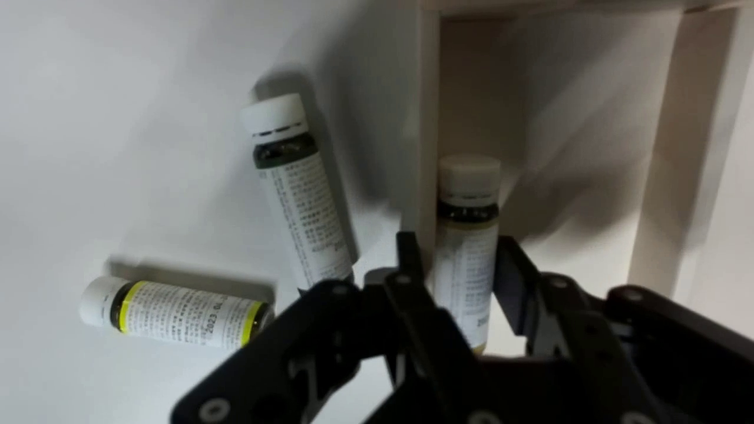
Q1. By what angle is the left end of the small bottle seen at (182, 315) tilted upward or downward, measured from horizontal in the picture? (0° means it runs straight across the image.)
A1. 11 degrees up

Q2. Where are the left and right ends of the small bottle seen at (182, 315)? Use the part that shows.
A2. (82, 296) and (270, 331)

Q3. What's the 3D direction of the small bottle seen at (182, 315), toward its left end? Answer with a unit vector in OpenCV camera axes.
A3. x=-0.98, y=-0.17, z=0.07

